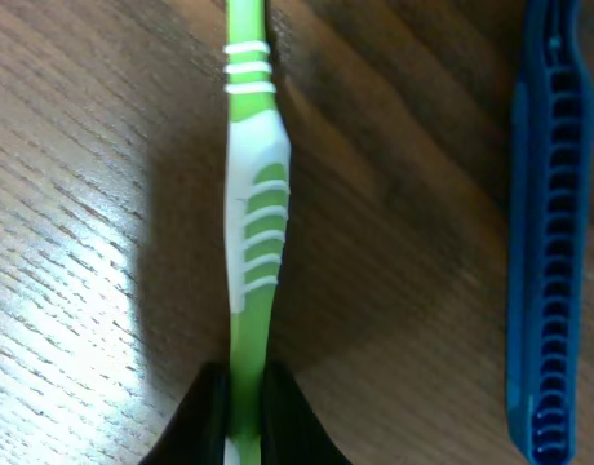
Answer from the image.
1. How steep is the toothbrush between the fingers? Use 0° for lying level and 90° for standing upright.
6°
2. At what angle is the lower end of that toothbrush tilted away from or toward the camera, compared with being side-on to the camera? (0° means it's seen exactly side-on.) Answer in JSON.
{"direction": "away", "degrees": 12}
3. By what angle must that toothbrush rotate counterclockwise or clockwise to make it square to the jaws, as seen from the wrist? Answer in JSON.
{"turn": "none", "degrees": 0}
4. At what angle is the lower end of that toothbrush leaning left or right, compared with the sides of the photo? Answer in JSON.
{"direction": "left", "degrees": 1}
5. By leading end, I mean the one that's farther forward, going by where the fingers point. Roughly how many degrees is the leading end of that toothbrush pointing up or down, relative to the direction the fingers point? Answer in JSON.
{"direction": "up", "degrees": 73}
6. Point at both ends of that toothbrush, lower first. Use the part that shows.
x=247, y=464 and x=256, y=0
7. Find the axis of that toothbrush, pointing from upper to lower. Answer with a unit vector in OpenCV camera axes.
(-0.04, 0.99, 0.16)
